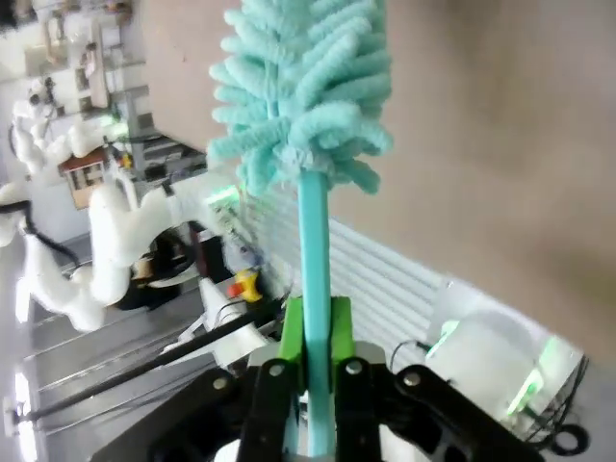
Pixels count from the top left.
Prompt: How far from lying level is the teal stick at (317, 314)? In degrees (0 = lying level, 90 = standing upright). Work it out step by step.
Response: Ends: upper (312, 171); lower (320, 456)
Axis, lower to upper (right, down, forward): x=-0.03, y=-1.00, z=-0.09
Up: x=-0.78, y=0.34, z=-0.53
Result: 15°.

